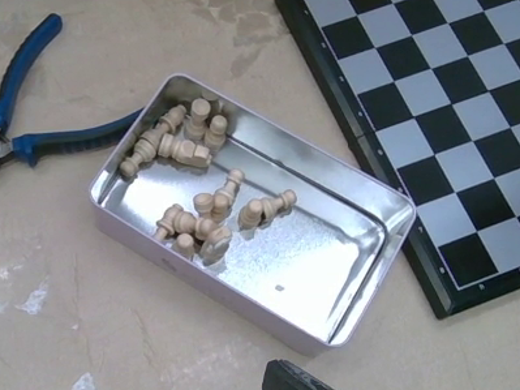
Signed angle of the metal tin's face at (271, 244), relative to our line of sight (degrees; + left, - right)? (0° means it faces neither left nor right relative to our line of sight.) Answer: -13
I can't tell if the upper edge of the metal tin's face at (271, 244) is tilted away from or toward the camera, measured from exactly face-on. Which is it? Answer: away
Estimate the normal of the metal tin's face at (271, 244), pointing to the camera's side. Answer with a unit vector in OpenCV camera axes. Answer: x=0.18, y=-0.37, z=-0.91
